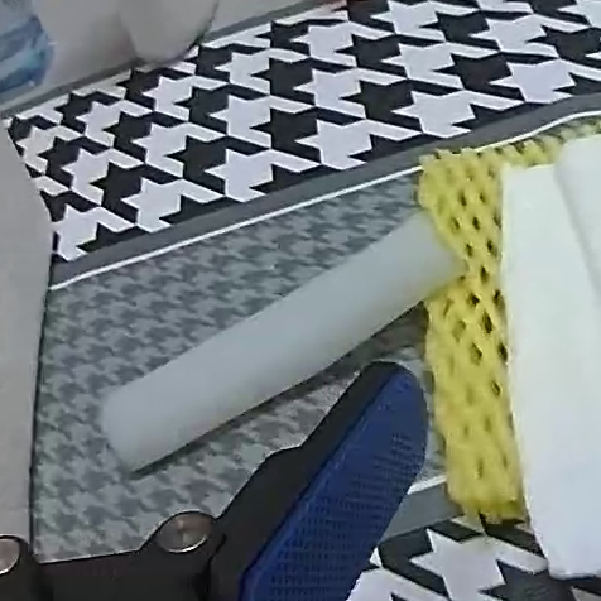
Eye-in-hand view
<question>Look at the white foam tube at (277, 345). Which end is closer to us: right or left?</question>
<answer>the right end</answer>
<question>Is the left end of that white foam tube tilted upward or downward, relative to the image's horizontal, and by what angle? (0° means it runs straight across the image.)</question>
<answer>31° downward</answer>
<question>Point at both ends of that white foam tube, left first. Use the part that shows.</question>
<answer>(112, 447) and (447, 243)</answer>
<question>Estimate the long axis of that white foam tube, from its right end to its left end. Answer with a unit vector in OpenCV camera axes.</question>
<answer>(-0.86, 0.50, 0.13)</answer>
